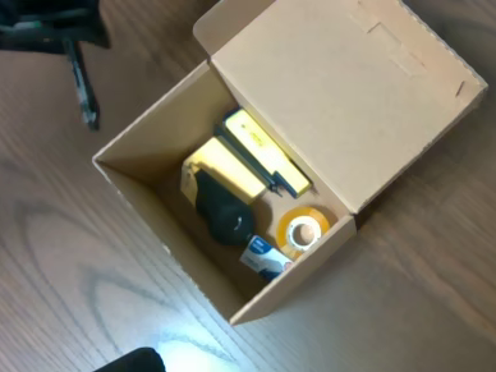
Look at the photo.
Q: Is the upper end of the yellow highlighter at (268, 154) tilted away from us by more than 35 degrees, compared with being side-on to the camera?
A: No
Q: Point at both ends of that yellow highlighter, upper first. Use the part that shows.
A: (231, 114) and (304, 192)
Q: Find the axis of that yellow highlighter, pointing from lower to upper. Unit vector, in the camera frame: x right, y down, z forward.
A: [-0.63, -0.71, 0.33]
